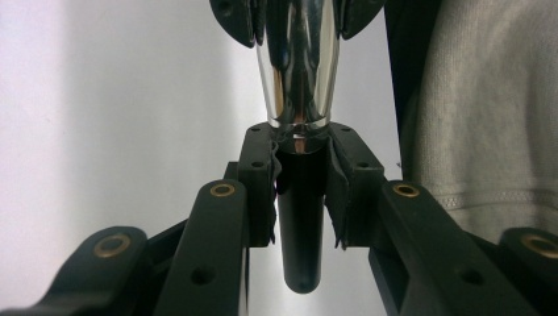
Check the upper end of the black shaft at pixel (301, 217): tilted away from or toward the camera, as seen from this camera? toward
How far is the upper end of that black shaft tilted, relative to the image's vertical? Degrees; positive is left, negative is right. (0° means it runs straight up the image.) 1
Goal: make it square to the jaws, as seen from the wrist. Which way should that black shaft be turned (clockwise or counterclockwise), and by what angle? turn it clockwise by 3°
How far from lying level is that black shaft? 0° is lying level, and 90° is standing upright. 33°
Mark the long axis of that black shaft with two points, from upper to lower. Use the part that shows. (300, 148) and (302, 293)
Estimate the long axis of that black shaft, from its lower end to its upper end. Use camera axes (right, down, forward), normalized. (-0.05, -0.91, -0.42)
